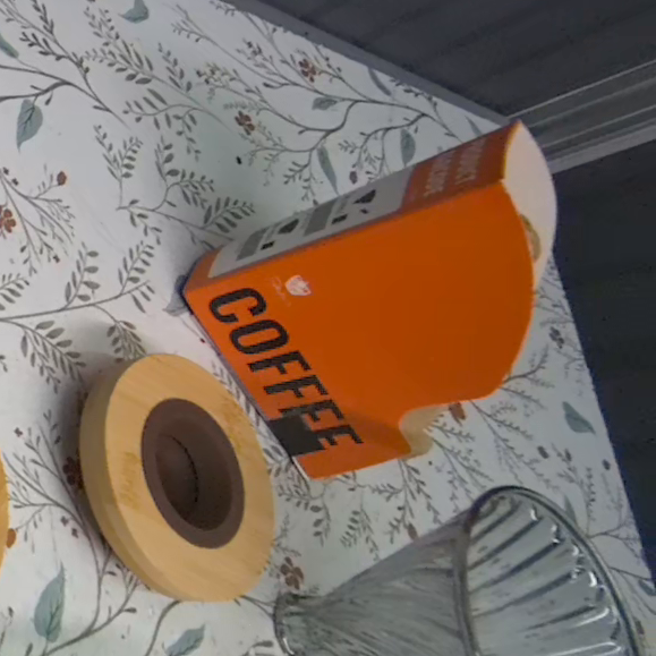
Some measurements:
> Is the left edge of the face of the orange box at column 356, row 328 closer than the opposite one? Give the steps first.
Normal (right, down, forward): (-0.19, 0.48, -0.86)
Result: nope
